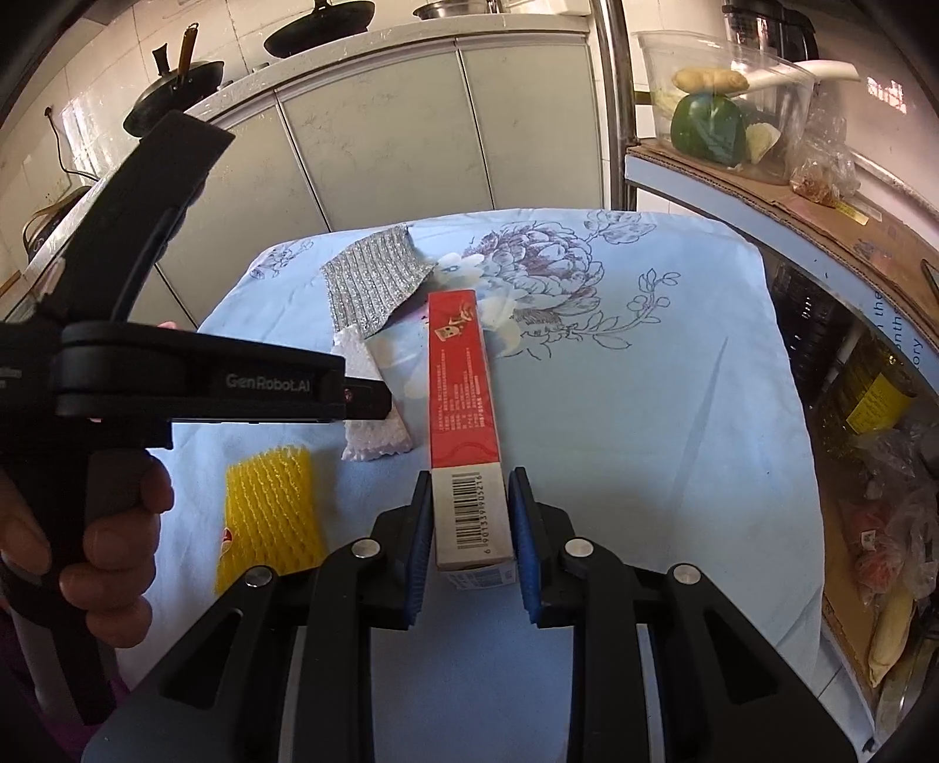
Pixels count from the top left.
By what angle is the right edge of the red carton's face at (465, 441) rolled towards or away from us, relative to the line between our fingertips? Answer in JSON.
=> {"direction": "towards", "degrees": 6}
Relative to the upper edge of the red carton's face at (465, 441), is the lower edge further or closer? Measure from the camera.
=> Closer
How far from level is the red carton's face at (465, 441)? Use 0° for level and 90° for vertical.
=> 5 degrees
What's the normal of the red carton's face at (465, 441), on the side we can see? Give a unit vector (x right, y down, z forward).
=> (-0.11, -0.63, -0.77)
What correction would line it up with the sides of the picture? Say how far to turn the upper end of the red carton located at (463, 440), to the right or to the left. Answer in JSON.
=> {"turn": "right", "degrees": 4}
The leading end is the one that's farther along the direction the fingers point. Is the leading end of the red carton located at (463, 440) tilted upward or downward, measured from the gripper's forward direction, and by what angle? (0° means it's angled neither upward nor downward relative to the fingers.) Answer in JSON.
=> {"direction": "up", "degrees": 37}
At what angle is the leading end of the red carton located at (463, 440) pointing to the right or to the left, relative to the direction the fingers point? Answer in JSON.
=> {"direction": "left", "degrees": 5}
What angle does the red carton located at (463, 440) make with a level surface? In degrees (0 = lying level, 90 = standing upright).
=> 2 degrees
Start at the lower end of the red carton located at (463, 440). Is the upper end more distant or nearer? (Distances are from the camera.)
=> More distant
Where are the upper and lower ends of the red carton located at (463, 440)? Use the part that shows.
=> (453, 290) and (474, 588)
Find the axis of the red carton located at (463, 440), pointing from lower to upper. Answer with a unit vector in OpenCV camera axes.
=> (-0.07, -0.77, 0.64)
